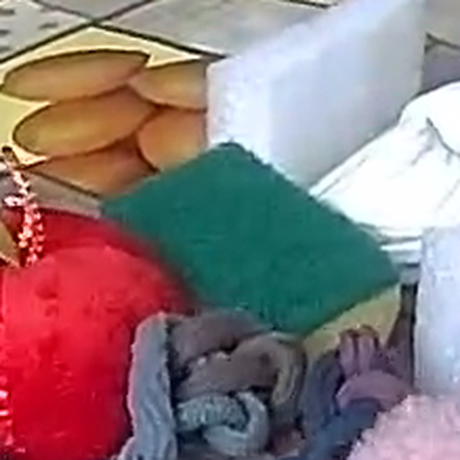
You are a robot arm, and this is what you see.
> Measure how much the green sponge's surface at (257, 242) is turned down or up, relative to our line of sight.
50° up
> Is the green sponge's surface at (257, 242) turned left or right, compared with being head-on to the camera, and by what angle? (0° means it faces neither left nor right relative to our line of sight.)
0°
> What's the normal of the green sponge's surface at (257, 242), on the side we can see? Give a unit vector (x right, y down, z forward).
[-0.01, -0.77, -0.63]
